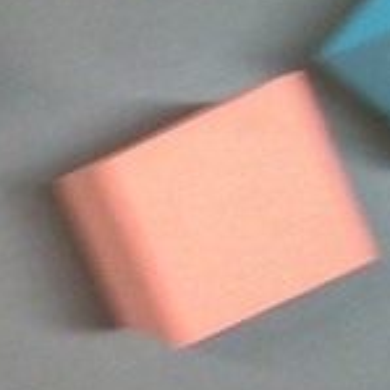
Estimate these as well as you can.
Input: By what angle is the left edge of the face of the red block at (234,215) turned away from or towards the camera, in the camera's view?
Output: 20 deg towards the camera
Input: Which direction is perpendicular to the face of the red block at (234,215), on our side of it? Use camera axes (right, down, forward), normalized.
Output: (0.31, -0.04, -0.95)
